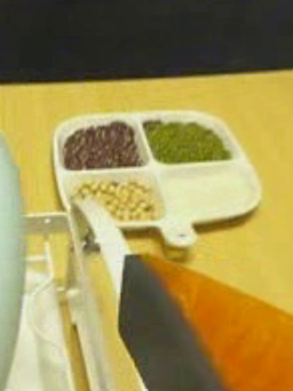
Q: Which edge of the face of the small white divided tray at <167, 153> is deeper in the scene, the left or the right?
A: right
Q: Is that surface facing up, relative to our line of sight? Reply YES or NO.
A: YES
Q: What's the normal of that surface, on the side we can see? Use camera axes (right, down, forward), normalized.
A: [0.09, -0.73, -0.68]
